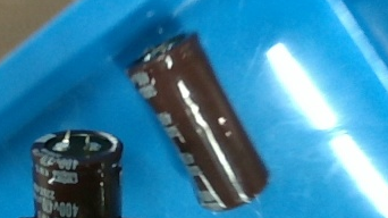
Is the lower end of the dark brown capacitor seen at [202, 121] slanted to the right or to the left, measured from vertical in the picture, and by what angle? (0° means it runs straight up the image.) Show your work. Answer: Ends: lower [245, 203]; upper [162, 43]
Result: 27 degrees to the right
